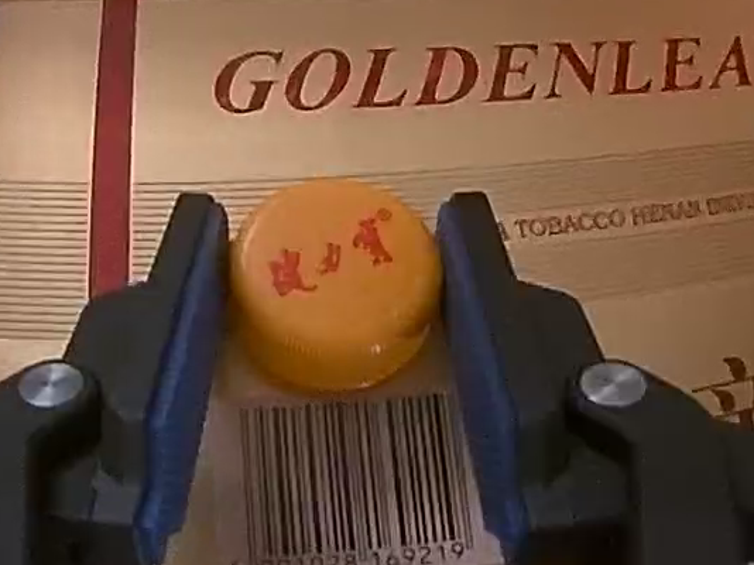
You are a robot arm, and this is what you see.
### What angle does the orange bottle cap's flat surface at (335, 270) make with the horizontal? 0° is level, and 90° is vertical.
5 degrees

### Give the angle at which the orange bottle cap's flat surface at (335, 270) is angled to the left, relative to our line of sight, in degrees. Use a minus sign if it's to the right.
0

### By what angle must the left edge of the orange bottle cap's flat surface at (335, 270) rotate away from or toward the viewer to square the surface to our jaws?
0 degrees

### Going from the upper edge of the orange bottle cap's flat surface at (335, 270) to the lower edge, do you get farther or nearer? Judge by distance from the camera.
Nearer

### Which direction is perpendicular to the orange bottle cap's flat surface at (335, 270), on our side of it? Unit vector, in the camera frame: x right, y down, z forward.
x=0.04, y=-0.30, z=-0.95

